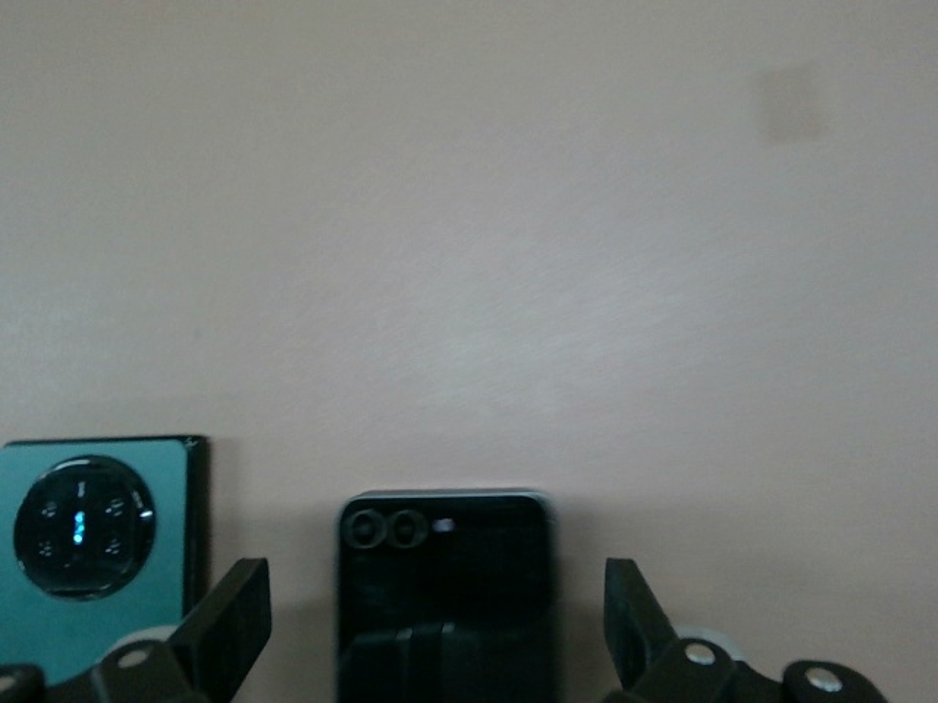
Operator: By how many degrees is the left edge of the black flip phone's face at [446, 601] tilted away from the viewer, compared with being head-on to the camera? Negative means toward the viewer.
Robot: 3
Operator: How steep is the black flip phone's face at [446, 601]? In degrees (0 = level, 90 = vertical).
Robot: 2 degrees
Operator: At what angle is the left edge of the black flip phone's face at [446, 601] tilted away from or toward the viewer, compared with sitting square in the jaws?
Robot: 0 degrees
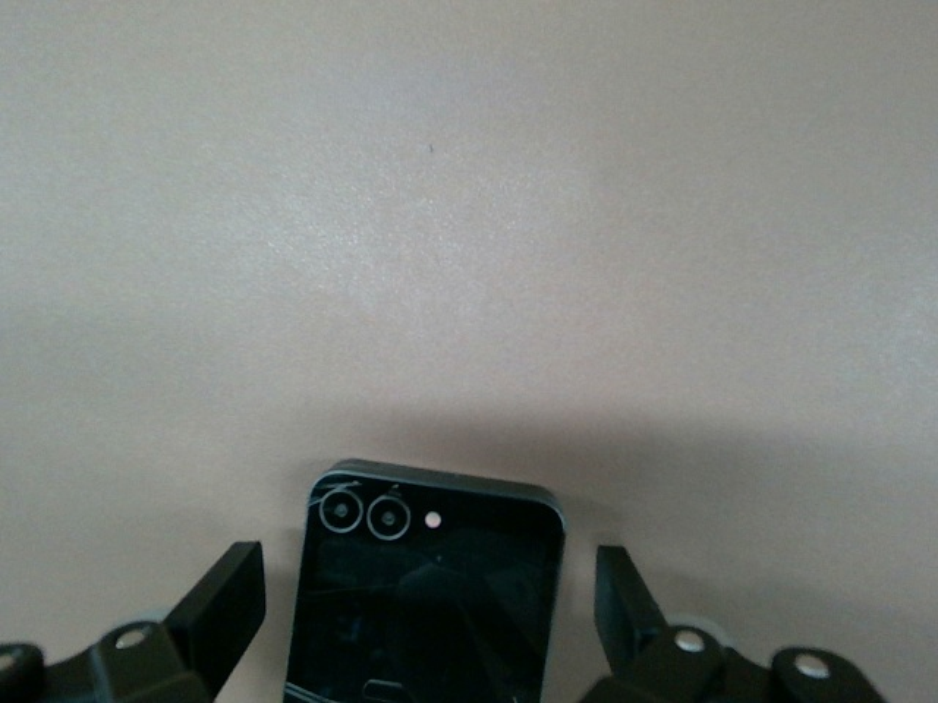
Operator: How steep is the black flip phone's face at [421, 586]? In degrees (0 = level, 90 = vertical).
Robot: 1 degree
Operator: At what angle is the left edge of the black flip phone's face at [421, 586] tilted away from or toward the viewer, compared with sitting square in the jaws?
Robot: Away from the viewer by 3 degrees
